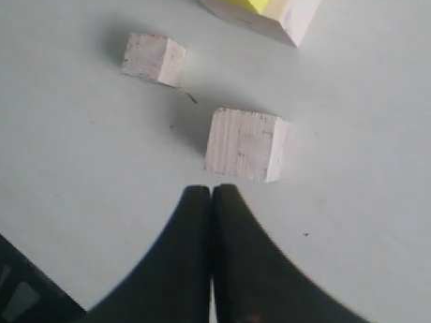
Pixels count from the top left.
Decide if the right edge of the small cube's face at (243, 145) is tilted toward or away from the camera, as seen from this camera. Toward the camera
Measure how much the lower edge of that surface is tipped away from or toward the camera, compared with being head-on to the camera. 4° toward the camera
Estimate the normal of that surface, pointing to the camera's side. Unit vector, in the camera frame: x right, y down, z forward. x=-0.32, y=-0.03, z=-0.95
